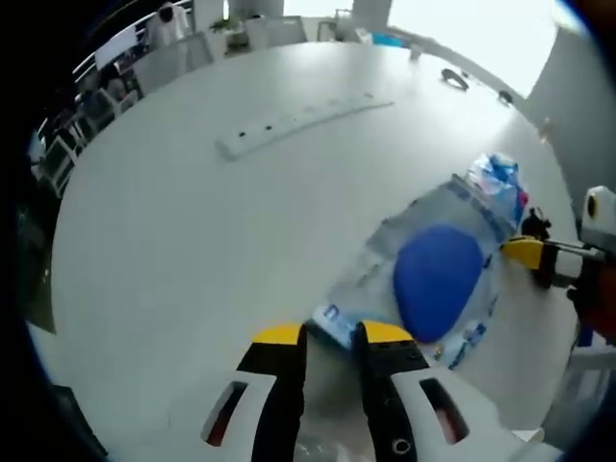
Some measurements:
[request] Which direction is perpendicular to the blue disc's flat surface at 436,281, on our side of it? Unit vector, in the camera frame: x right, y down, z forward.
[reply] [0.00, -0.46, -0.89]
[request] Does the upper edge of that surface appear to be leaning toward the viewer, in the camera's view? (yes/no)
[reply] no
